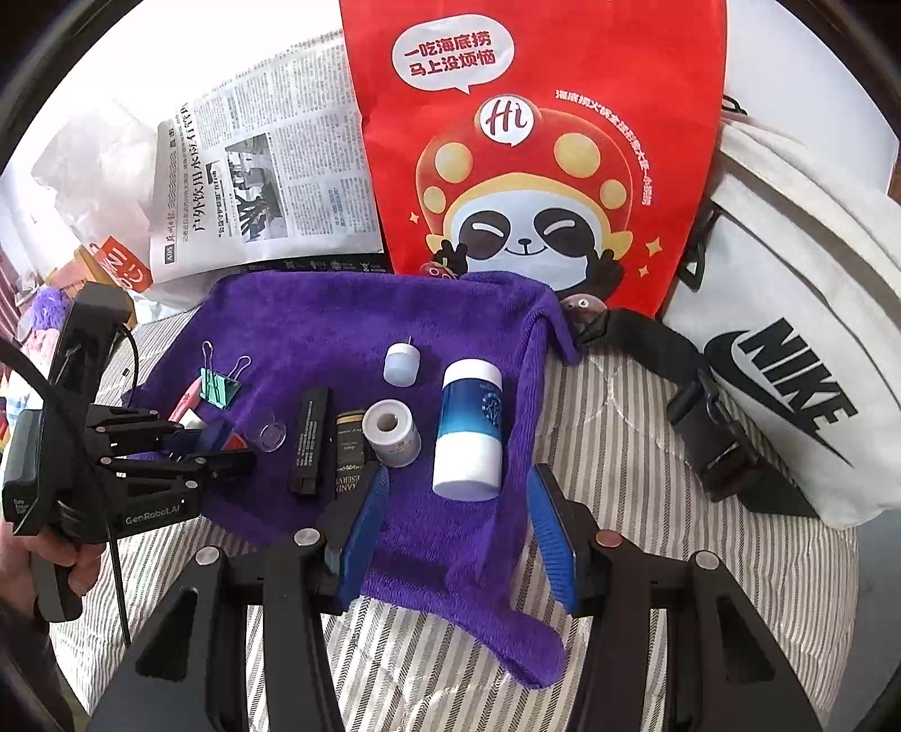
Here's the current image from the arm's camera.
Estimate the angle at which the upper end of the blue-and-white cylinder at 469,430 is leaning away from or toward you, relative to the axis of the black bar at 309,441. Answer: away by 1 deg
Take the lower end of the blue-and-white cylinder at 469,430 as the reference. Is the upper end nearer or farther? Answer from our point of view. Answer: farther
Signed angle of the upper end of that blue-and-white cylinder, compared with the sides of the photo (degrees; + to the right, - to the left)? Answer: 4
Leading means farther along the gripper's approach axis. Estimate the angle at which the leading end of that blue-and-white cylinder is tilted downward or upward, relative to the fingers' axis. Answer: up by 39 deg
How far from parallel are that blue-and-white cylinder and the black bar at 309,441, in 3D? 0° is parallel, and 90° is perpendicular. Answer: 11 deg
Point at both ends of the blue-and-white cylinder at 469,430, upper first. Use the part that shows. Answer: 474,359 and 464,501
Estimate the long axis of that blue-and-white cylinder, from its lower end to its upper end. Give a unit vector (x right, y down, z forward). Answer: [0.10, -0.78, 0.62]
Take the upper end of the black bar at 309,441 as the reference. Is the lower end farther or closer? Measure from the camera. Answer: closer
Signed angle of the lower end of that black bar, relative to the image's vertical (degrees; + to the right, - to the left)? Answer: -6
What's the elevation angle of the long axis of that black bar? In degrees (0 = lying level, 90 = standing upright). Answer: 0 deg
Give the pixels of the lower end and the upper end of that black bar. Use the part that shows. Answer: 304,496 and 316,386
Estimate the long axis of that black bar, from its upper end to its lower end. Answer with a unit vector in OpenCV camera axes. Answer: [0.09, 0.78, -0.62]
